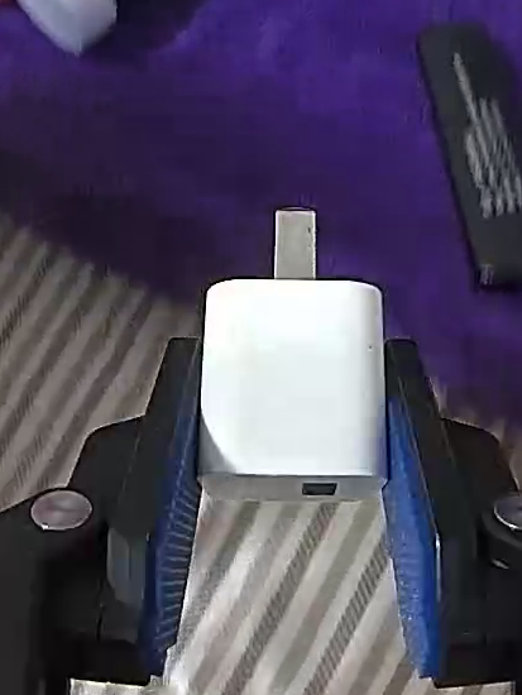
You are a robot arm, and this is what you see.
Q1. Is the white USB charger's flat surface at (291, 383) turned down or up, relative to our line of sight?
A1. up

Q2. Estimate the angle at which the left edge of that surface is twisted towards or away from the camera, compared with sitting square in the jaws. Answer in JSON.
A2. {"direction": "towards", "degrees": 1}

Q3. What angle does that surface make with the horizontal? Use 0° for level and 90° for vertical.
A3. 6°

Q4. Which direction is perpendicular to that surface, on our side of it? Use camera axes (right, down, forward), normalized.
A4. [-0.02, -0.29, -0.96]

